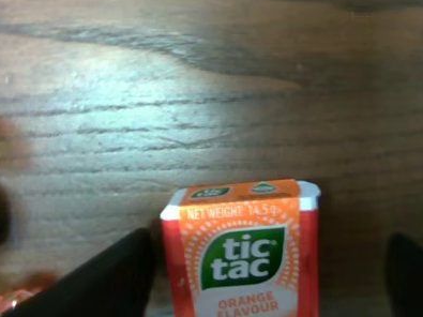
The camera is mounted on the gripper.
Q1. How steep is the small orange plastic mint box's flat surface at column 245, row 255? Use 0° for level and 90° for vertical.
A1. 0°

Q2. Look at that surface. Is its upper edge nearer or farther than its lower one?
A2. nearer

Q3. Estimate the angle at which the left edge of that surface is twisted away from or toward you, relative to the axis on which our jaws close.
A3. toward me by 8°

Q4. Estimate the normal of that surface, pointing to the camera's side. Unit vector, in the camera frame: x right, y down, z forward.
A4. (-0.07, 0.20, -0.98)

